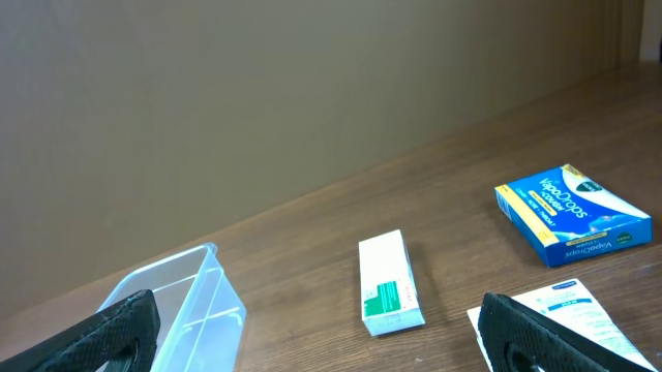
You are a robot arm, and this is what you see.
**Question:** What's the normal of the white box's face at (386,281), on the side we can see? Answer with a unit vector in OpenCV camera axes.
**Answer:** (-0.37, -0.84, -0.39)

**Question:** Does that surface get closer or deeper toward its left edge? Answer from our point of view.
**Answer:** Deeper

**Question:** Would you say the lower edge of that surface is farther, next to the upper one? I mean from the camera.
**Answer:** Nope

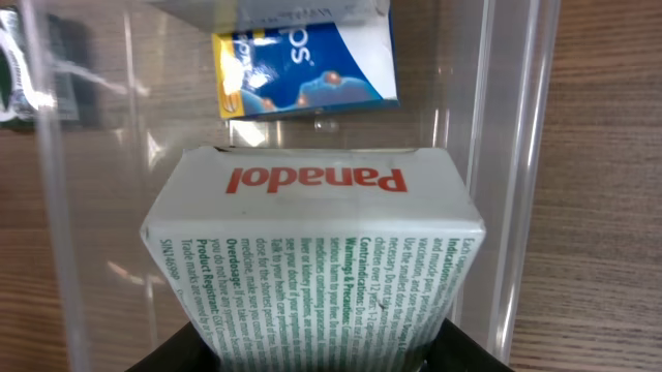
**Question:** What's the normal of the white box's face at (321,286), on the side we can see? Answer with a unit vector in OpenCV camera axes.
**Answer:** (0.02, 0.53, -0.85)

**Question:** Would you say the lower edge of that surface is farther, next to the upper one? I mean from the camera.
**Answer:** Yep

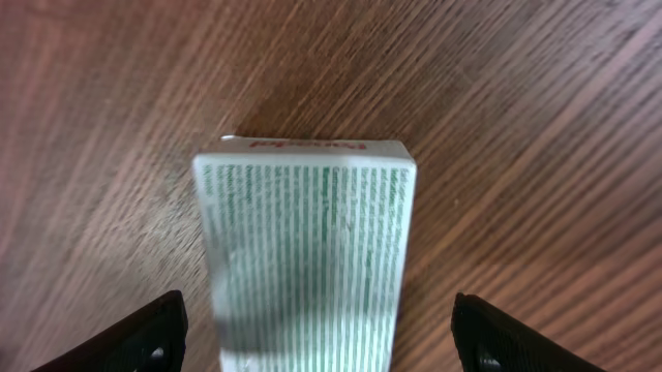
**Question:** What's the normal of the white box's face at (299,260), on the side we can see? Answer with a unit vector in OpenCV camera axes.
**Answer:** (0.03, 0.37, -0.93)

